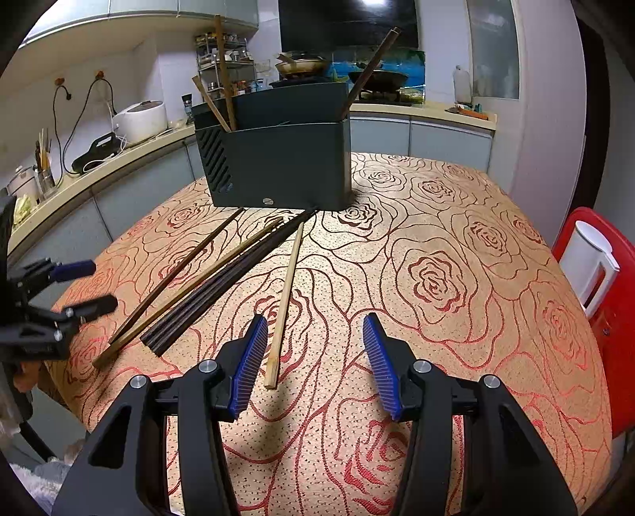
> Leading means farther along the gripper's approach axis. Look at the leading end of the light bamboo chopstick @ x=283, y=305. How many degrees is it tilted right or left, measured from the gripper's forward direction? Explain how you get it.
Ends: upper x=301, y=222; lower x=268, y=388
Axis, lower to upper (right, down, forward): [0.05, -0.61, 0.79]
Fingers: [-0.01, -0.25, 0.97]
Result: Right by 4 degrees.
